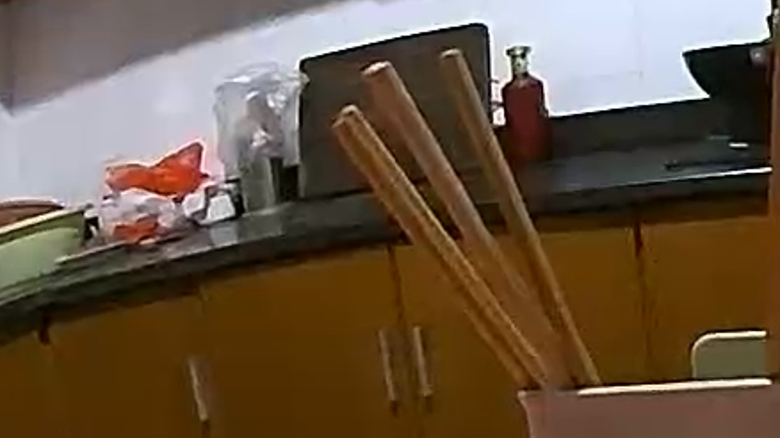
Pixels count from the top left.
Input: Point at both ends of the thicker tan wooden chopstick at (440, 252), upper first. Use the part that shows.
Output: (338, 111) and (547, 392)
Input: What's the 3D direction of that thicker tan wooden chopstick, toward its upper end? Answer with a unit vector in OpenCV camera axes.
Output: x=-0.61, y=-0.79, z=-0.09
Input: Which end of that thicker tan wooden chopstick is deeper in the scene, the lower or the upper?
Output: the lower end
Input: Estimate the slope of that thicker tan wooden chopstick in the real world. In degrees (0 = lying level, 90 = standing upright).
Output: 61 degrees
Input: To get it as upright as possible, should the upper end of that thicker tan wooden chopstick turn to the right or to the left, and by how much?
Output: turn it to the right by 29 degrees
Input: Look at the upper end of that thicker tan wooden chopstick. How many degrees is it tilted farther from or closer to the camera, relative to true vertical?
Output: closer to the camera by 3 degrees
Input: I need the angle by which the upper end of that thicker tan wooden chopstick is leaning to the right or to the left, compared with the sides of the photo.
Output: to the left by 37 degrees
